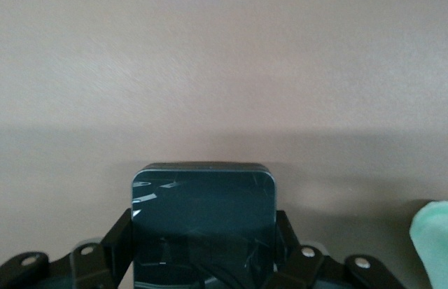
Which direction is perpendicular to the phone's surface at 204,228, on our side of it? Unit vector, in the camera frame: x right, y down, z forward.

x=0.00, y=0.10, z=-0.99

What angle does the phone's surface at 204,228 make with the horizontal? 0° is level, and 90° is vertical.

3°

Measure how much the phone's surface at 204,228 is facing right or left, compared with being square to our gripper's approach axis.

0°

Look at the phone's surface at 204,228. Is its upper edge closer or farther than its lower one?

Closer

